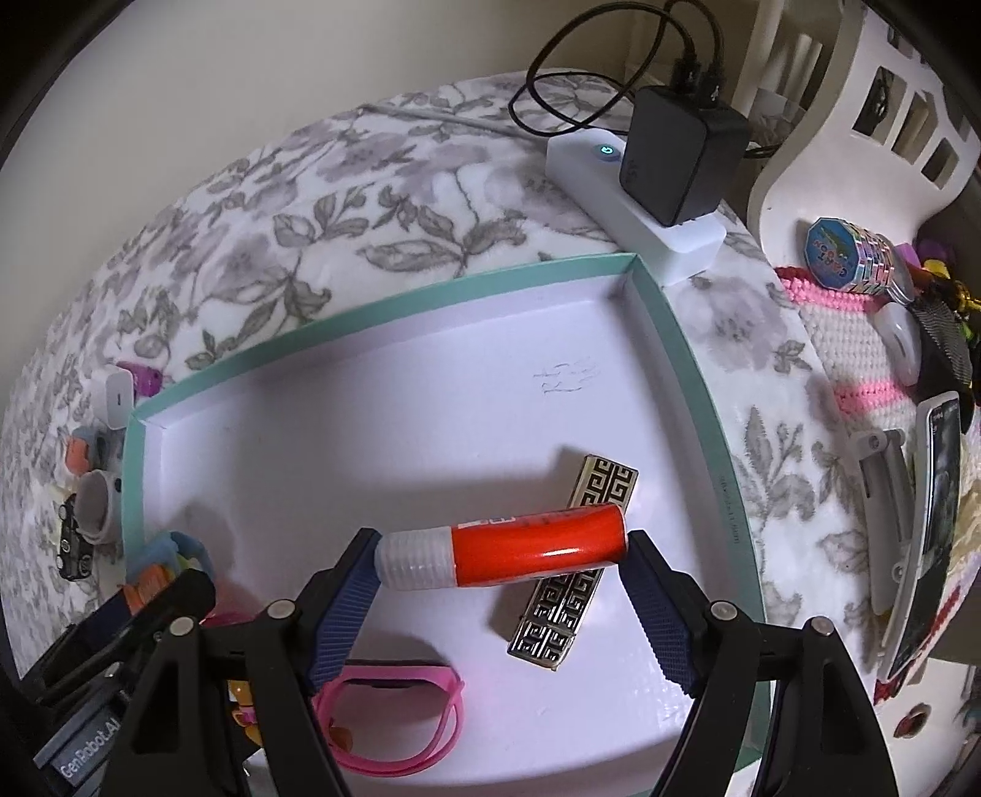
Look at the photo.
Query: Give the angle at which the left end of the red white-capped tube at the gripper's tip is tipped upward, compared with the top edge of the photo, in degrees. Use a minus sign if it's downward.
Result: -9
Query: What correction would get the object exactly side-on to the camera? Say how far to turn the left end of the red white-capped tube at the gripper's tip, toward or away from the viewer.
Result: turn it away from the viewer by 4°
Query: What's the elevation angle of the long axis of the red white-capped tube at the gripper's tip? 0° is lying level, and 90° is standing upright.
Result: 6°
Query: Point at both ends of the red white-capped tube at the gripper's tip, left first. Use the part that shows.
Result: (375, 566) and (625, 527)
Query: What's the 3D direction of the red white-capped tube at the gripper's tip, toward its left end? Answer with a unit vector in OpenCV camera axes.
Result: [-0.99, 0.13, -0.09]
